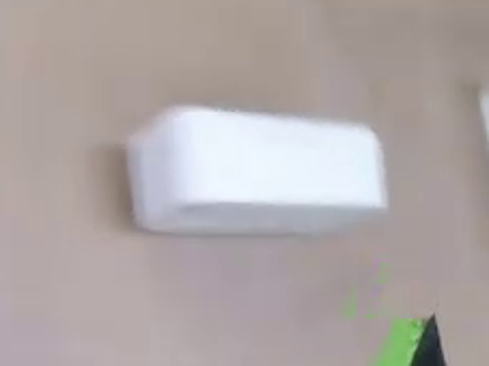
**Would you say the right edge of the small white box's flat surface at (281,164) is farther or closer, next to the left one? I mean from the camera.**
Farther

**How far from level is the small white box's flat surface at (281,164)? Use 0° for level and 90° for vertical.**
3 deg

